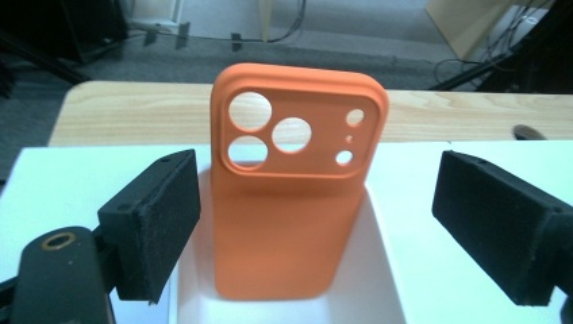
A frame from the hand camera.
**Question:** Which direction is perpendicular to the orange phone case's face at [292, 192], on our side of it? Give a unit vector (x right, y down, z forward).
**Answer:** x=0.07, y=0.57, z=-0.82

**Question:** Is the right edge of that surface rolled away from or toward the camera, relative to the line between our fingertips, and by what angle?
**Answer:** 4 deg away from the camera

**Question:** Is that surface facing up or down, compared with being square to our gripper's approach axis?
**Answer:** down

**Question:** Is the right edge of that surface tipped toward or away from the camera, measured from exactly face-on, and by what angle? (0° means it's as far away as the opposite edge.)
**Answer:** 7 deg away from the camera

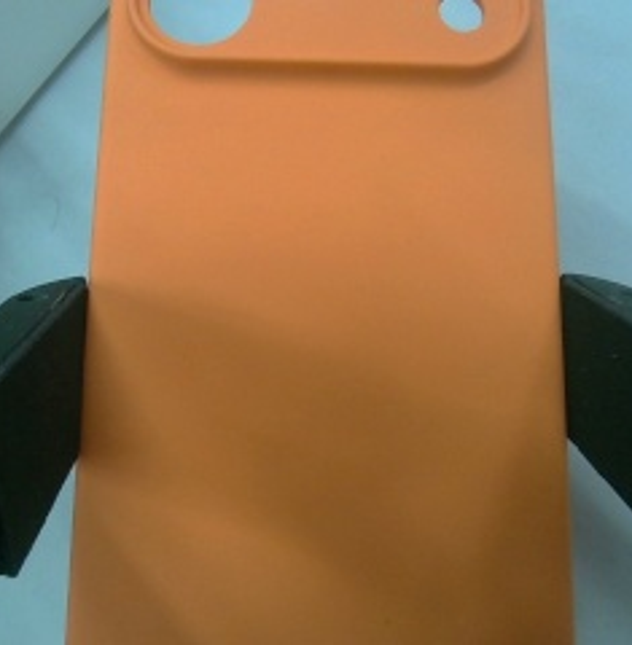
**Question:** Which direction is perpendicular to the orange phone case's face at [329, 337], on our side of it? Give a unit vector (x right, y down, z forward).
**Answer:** x=0.05, y=-0.08, z=-1.00

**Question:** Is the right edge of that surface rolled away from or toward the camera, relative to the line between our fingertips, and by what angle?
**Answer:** 1 deg toward the camera

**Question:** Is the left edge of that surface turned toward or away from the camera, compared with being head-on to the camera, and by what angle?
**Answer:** 4 deg toward the camera

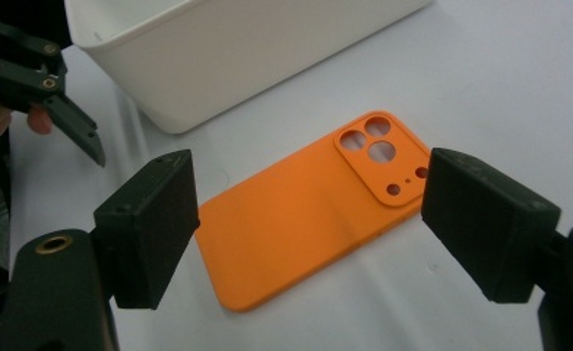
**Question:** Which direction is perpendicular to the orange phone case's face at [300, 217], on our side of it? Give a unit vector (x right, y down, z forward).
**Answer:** x=-0.24, y=-0.50, z=-0.83

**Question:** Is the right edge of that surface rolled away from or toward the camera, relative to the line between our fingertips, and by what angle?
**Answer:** 14 deg toward the camera

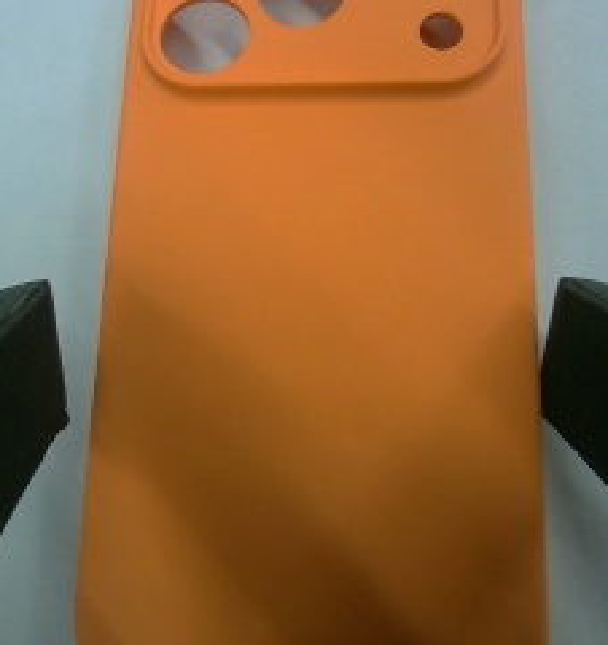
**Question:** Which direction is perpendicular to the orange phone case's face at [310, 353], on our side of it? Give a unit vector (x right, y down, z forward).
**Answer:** x=-0.01, y=-0.16, z=-0.99

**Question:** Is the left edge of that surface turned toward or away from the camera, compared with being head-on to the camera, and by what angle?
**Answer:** 0 deg

